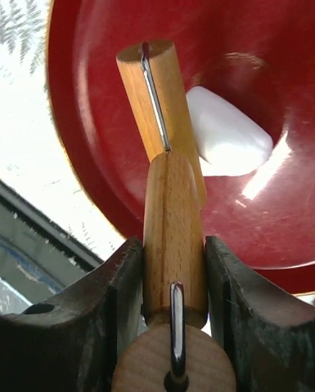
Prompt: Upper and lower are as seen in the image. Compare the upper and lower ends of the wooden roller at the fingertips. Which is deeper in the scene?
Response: the upper end

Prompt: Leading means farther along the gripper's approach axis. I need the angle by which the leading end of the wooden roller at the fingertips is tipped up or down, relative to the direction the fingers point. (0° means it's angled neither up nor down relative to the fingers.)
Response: 6° down

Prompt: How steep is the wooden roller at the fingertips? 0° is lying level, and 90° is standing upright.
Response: 59°

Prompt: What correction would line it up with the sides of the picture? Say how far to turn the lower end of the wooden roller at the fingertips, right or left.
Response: turn it 1° left

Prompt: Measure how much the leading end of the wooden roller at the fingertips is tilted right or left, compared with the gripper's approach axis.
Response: 1° left

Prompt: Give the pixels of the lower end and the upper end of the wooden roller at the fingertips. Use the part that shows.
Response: (173, 328) and (170, 150)

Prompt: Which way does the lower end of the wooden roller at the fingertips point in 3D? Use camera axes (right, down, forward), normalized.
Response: [-0.02, 0.68, -0.73]

